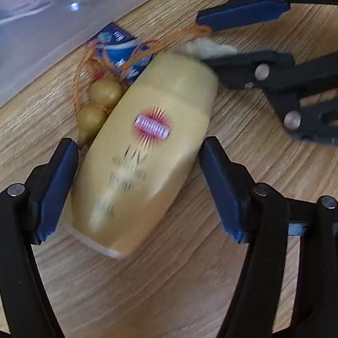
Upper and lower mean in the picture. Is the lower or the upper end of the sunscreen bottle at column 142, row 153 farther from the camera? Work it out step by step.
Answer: Ends: lower column 93, row 249; upper column 188, row 54
Axis, upper to lower (right, down, forward): [-0.40, 0.91, -0.12]
Result: Upper
